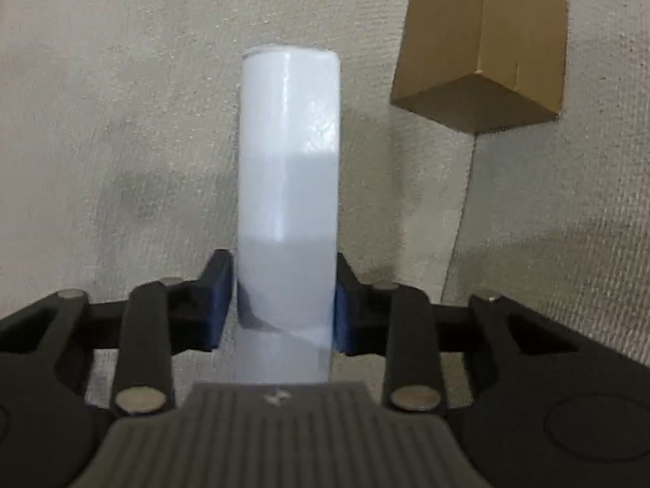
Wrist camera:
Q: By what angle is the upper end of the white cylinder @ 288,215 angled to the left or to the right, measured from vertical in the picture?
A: to the right by 2°
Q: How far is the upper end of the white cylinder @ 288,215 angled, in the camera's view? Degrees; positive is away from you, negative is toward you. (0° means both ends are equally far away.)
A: -4
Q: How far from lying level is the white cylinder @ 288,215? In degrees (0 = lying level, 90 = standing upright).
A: 3°
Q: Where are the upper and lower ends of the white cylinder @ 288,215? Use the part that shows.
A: 293,46 and 284,384
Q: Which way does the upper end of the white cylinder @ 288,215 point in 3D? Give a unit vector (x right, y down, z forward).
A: [0.03, -0.99, -0.12]
